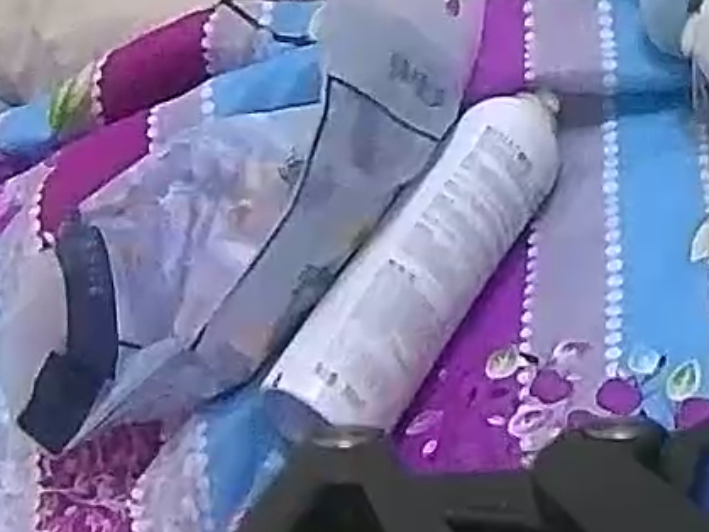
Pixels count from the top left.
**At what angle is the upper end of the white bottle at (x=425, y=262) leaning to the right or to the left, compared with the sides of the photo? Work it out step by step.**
Ends: upper (x=547, y=97); lower (x=314, y=433)
Result: 35° right

